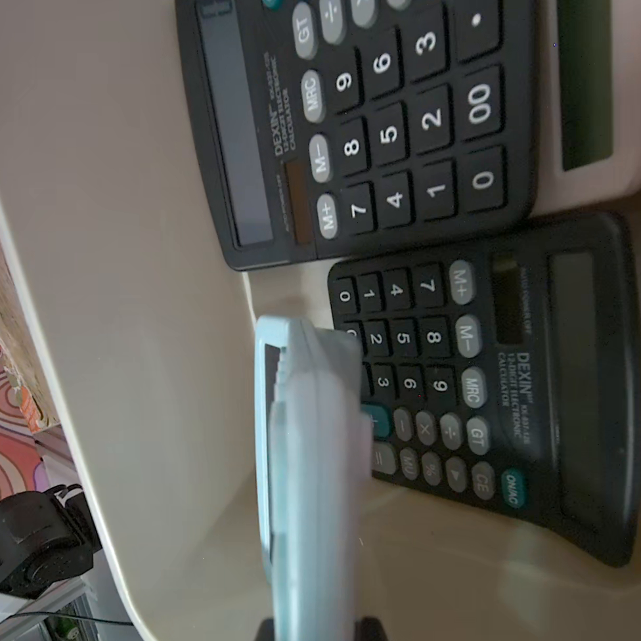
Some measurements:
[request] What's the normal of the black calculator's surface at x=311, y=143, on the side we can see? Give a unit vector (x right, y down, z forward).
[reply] (-0.56, 0.22, -0.80)
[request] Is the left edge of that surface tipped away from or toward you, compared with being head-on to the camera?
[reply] Away
